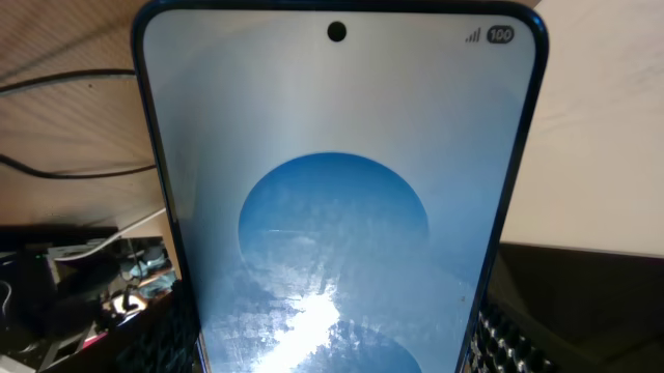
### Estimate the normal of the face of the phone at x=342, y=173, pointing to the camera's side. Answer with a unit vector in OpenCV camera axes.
x=-0.03, y=0.40, z=-0.92

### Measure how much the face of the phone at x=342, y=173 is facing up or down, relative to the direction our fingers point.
3 degrees up.

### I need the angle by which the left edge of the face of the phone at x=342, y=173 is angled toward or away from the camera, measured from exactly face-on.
0 degrees.

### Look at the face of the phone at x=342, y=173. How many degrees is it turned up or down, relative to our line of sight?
21 degrees down.

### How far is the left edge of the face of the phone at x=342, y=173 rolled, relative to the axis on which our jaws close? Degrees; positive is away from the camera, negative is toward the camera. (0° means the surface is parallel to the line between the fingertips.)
1

